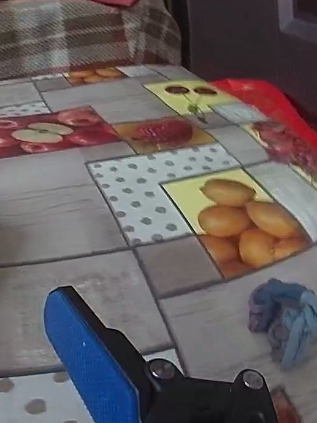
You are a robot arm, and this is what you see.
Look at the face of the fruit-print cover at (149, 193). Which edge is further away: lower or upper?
the upper edge
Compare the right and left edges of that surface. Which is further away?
the right edge
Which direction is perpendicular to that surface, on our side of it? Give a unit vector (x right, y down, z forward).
(0.13, -0.81, -0.57)
